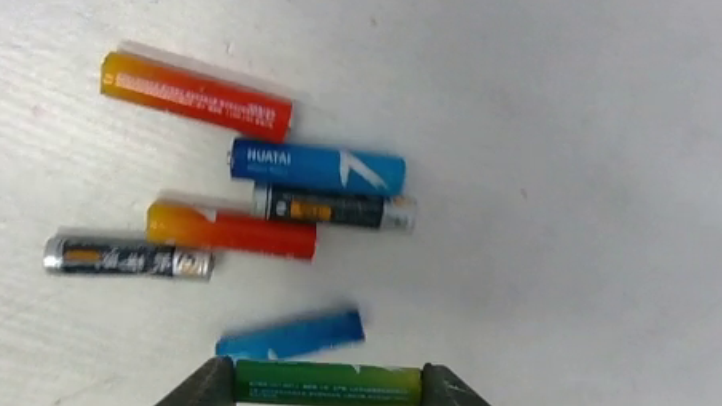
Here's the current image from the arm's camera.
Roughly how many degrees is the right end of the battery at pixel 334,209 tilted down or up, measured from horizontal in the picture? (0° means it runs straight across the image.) down by 6 degrees
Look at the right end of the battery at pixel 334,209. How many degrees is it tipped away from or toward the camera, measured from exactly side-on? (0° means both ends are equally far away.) away by 6 degrees
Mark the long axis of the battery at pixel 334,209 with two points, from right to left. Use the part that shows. 415,217 and 253,200
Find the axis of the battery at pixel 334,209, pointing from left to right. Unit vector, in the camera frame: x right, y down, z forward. x=0.98, y=0.11, z=0.14
